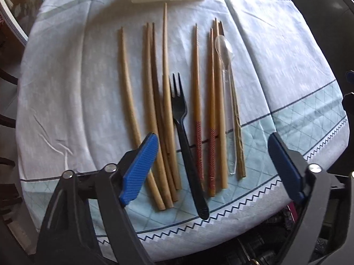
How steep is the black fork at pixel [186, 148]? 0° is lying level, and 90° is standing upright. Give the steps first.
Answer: Ends: lower [204, 220]; upper [172, 74]
Axis, upper to lower (right, down, forward): [0.17, 0.97, -0.18]
Up: [0.07, -0.09, -0.99]
Result: 6 degrees
